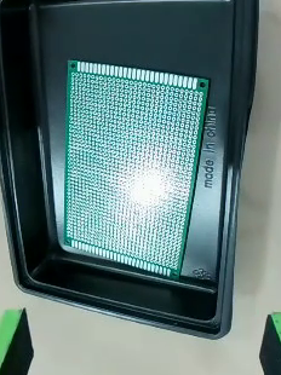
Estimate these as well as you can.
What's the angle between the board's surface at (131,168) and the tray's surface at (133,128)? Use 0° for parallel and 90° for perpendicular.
0°
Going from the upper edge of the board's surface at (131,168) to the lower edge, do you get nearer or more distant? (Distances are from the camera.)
More distant
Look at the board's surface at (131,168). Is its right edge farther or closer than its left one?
Closer
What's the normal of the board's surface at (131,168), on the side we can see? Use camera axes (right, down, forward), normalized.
(-0.35, 0.36, -0.86)
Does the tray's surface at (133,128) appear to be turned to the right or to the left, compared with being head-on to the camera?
To the left
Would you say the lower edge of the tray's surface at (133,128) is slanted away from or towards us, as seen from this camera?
Away from us
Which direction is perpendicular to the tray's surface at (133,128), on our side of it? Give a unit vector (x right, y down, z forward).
(-0.35, 0.36, -0.86)
